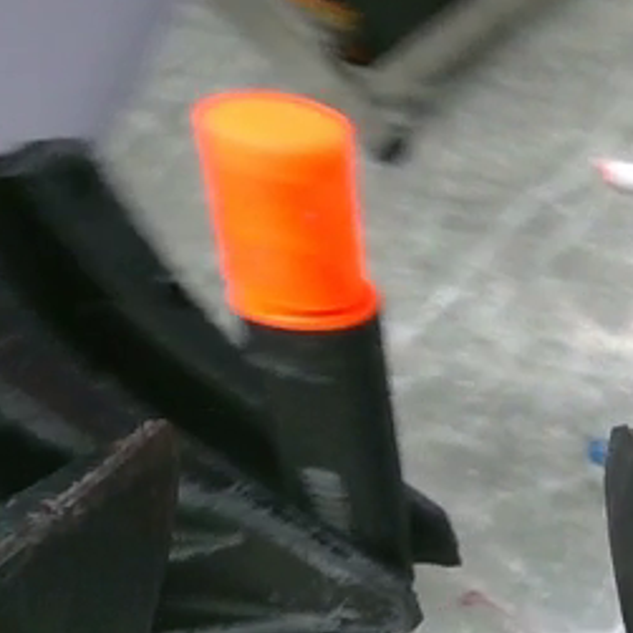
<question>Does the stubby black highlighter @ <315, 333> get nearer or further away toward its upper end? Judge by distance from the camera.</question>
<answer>Nearer.</answer>
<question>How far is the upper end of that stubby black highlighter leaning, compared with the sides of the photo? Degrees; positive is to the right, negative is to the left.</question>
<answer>-13</answer>
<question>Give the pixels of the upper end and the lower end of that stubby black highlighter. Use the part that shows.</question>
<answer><260, 86> and <369, 578></answer>
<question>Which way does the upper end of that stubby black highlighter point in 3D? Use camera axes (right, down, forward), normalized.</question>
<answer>(-0.18, -0.81, -0.56)</answer>
